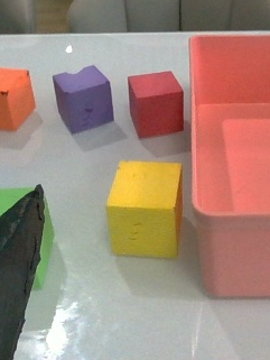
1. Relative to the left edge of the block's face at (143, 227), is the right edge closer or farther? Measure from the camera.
Closer.
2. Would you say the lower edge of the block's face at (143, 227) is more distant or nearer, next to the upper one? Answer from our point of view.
More distant.
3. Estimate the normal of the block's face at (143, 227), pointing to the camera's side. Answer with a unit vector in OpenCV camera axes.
(-0.20, 0.65, -0.74)
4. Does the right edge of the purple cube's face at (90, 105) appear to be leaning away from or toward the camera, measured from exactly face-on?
Away from the camera.
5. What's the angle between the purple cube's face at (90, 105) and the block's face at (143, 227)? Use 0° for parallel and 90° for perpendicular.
39°.
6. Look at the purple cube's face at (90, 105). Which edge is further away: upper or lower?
The lower edge.
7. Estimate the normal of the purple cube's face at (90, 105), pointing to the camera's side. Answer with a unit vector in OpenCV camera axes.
(0.46, 0.58, -0.67)
